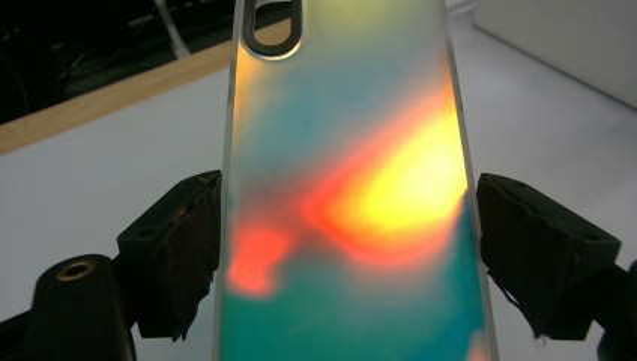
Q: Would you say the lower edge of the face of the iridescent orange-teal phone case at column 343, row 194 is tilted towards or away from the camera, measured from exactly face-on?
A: towards the camera
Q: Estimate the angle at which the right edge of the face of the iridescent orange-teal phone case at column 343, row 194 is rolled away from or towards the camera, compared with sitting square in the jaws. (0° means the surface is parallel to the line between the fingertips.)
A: towards the camera by 1 degree
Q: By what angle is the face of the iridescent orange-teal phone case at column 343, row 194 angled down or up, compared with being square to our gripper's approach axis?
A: up by 30 degrees
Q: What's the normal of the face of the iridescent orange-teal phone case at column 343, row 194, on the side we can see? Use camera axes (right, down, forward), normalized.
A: [-0.03, -0.22, -0.97]
